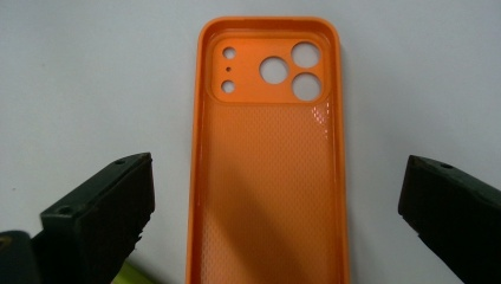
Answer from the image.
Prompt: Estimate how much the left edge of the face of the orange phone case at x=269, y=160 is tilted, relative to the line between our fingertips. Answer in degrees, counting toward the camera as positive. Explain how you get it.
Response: Normal (right, down, forward): (-0.03, -0.20, -0.98)
Line between the fingertips: (1.00, 0.01, 0.01)
Result: -2

